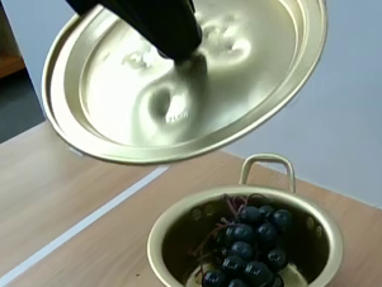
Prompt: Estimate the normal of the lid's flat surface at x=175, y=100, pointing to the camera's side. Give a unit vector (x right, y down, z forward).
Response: x=-0.30, y=-0.66, z=-0.69

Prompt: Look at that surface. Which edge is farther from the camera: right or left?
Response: The left edge.

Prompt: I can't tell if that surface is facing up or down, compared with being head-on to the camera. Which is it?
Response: Up.

